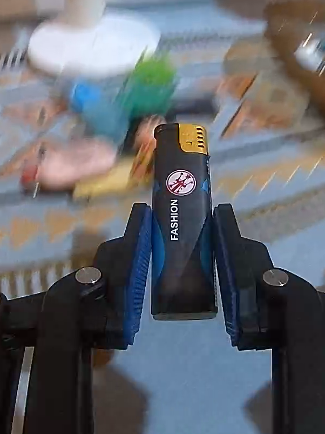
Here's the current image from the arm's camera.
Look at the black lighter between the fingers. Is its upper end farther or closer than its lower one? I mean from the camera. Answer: Farther
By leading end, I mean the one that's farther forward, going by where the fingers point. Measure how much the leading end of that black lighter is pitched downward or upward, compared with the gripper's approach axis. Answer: Upward by 36°
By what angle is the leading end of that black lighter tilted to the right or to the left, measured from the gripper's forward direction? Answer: 0°
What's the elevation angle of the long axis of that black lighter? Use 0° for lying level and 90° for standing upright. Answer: 9°
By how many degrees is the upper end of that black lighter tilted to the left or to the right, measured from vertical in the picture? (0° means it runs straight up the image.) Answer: To the left by 1°
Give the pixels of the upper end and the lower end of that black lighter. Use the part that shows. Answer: (181, 122) and (183, 320)
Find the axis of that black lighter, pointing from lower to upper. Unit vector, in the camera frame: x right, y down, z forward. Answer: x=0.02, y=-0.92, z=0.39
